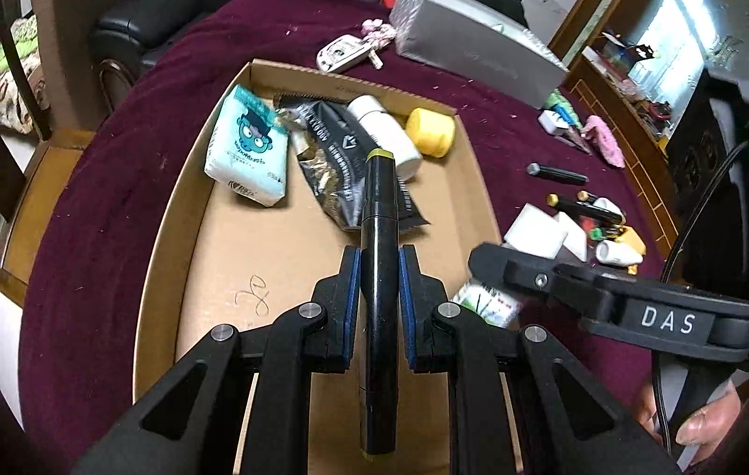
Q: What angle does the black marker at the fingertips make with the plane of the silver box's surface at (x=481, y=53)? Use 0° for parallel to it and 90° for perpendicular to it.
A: 85 deg.
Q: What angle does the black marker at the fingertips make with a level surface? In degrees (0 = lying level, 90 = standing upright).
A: 6 deg.
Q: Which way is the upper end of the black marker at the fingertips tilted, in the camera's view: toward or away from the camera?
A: Away.
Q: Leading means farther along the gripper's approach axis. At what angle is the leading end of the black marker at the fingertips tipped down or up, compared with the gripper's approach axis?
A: 44 deg up.
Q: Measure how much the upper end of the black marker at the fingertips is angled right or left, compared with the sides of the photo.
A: 0 deg.
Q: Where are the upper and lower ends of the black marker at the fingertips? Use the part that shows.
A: (x=380, y=148) and (x=377, y=456)
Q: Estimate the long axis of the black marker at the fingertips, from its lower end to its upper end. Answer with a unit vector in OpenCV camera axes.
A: (0.01, -0.94, 0.34)
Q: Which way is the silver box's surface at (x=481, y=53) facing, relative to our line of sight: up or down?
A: Down.
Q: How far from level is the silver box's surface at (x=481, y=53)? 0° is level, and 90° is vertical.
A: 89 deg.
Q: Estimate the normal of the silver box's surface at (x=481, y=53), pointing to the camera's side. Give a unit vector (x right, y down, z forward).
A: (0.00, 0.91, -0.42)
